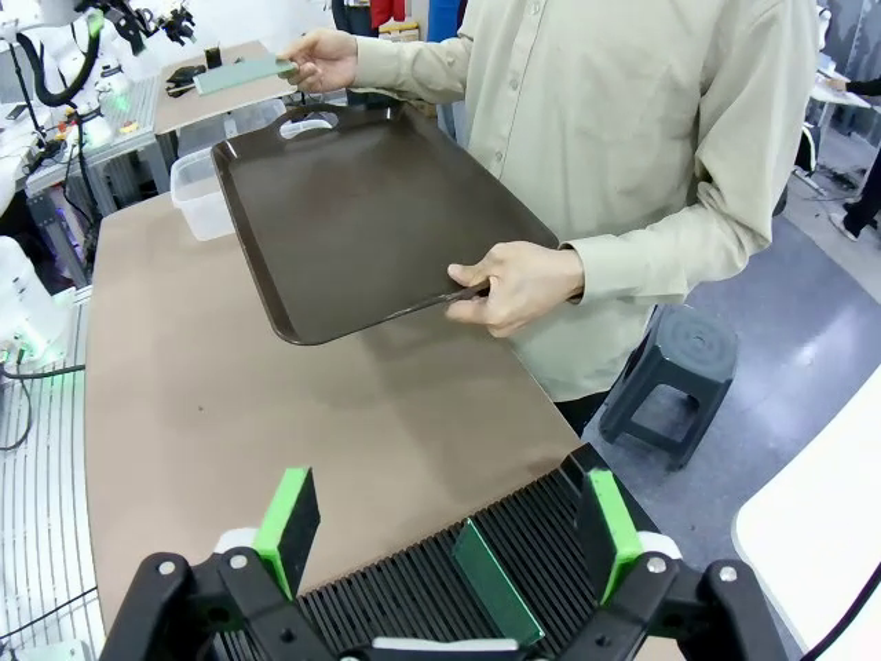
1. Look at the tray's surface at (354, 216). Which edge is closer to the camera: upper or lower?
the lower edge
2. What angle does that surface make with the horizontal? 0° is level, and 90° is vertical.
5 degrees
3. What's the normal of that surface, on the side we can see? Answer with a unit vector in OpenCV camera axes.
(0.10, -0.64, -0.76)
